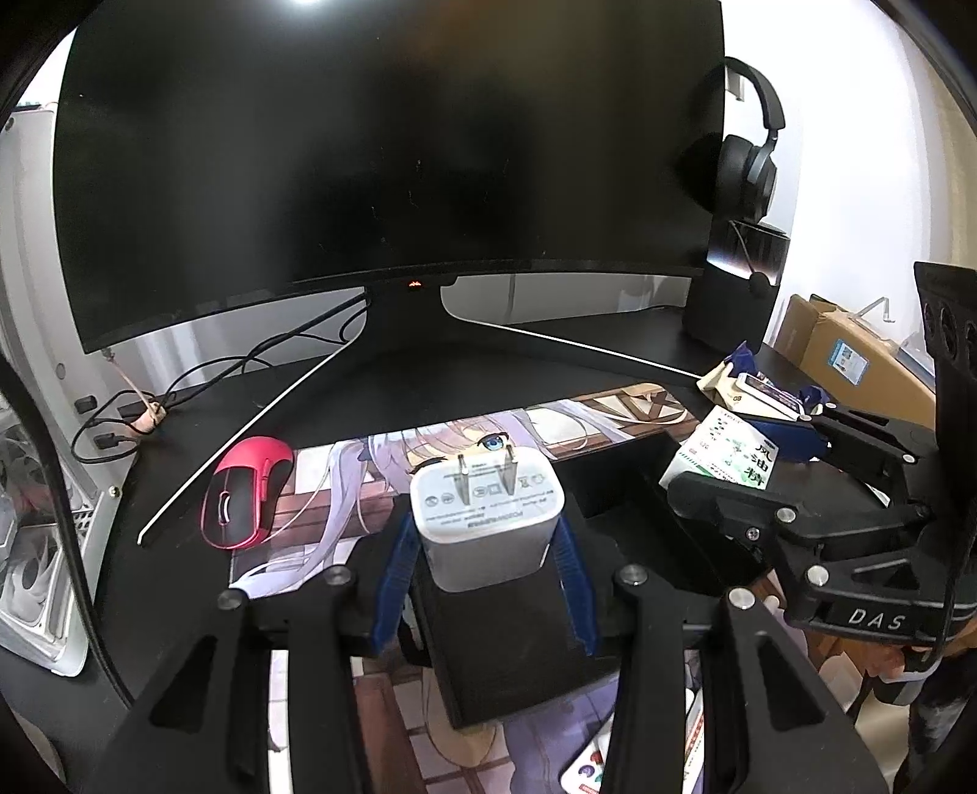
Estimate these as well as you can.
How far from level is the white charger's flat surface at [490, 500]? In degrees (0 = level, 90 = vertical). 11 degrees
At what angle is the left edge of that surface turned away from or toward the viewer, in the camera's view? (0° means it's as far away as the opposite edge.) Toward by 5 degrees
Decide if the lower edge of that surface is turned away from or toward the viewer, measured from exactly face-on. Toward
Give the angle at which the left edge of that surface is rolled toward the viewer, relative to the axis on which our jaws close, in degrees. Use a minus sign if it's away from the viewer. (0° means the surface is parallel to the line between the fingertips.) 3
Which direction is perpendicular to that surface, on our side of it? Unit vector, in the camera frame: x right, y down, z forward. (0.07, -0.69, -0.72)
